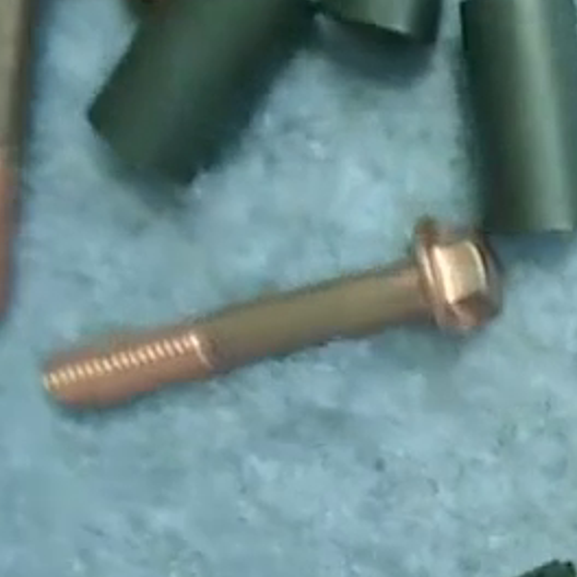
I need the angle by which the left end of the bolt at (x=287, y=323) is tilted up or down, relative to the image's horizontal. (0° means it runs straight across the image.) 16° down
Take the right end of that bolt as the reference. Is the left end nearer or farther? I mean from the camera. farther
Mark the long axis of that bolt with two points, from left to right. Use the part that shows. (x=47, y=391) and (x=496, y=265)
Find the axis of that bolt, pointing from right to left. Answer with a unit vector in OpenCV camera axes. (-0.88, 0.28, 0.39)
